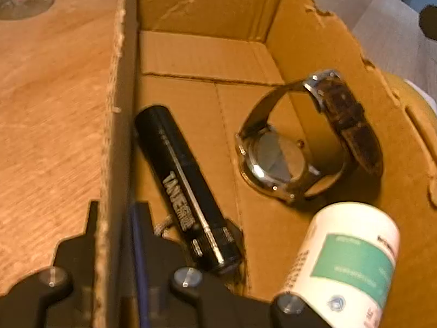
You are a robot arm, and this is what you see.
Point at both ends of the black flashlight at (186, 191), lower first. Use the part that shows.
(223, 274) and (146, 108)
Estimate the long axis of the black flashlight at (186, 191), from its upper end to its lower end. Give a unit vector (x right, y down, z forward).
x=0.44, y=0.77, z=-0.46
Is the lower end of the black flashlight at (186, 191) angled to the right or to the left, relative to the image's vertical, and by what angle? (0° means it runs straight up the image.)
25° right.
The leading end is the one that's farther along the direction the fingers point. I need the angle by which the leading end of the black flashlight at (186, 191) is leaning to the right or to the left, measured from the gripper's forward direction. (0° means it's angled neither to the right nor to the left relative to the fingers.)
18° left.
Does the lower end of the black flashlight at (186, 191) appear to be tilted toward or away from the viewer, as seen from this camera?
Toward.
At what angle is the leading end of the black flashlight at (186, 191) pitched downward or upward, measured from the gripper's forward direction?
32° up.
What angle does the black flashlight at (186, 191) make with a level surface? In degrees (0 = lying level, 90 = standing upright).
2°.
